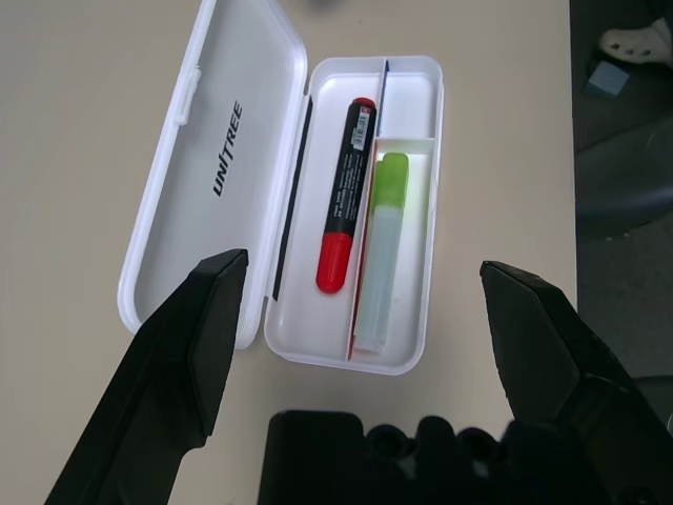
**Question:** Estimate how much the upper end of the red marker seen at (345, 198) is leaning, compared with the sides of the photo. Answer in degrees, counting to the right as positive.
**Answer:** 11

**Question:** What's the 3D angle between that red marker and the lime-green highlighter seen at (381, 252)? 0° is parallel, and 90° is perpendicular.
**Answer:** 9 degrees

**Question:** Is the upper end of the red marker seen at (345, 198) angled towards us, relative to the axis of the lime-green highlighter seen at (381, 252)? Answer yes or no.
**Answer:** no

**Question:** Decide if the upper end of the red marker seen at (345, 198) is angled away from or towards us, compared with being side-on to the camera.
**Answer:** away from us

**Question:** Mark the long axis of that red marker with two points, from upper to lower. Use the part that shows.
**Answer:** (365, 98) and (326, 293)

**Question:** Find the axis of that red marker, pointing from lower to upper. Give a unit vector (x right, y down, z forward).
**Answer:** [0.19, -0.95, 0.27]

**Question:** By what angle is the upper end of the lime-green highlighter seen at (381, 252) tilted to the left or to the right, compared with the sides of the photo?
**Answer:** 8 degrees to the right

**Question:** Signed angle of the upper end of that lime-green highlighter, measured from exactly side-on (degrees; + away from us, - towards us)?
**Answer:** 8

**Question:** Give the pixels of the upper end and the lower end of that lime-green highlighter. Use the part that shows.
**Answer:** (394, 152) and (367, 351)

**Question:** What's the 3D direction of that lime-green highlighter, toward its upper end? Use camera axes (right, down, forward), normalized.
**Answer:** [0.14, -0.98, 0.11]

